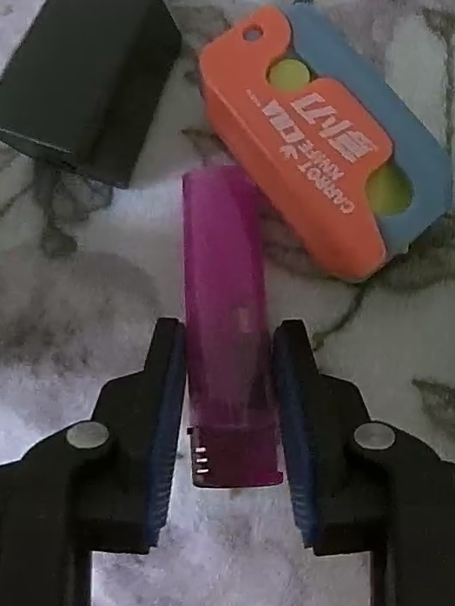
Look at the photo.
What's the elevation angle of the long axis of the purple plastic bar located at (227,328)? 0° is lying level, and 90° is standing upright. 9 deg
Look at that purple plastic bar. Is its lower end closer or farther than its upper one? Closer
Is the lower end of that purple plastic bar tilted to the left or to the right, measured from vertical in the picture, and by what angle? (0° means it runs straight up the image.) 4 deg right
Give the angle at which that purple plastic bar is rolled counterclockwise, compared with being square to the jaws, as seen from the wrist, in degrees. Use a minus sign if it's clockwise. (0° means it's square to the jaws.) 5
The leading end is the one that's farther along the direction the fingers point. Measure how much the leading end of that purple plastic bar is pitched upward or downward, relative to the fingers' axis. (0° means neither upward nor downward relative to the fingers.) 52 deg up
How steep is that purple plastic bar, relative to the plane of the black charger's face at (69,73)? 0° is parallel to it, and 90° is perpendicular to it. 5 deg
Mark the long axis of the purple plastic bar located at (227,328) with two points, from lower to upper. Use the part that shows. (238,489) and (216,165)
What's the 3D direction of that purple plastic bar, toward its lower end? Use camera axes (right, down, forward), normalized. (0.07, 0.98, -0.20)
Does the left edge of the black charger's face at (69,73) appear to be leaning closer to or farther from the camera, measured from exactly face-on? Farther
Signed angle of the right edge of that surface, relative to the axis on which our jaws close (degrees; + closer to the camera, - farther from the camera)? 13
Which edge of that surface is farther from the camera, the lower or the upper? Upper
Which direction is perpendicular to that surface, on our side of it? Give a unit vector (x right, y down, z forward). (-0.21, -0.10, -0.97)
